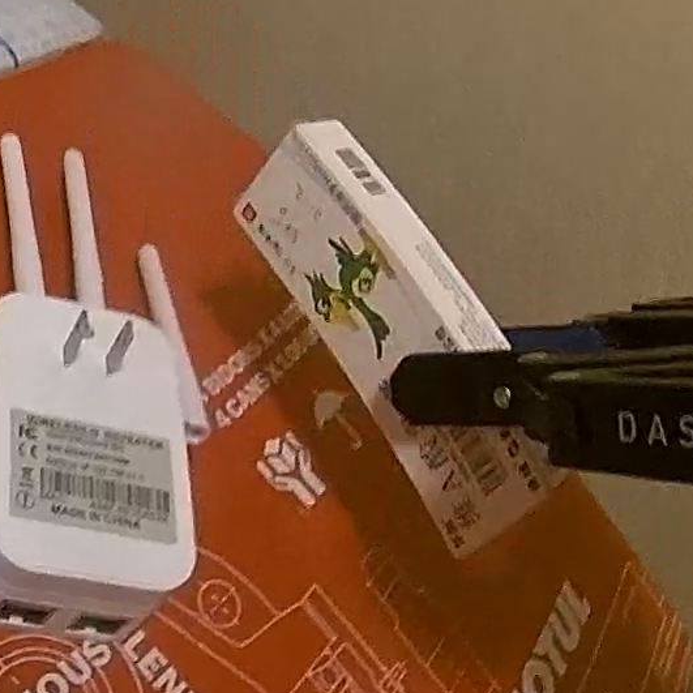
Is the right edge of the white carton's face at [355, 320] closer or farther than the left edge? closer
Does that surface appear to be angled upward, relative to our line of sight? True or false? false
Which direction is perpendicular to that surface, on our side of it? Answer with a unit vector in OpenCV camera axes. (-0.55, 0.20, -0.81)
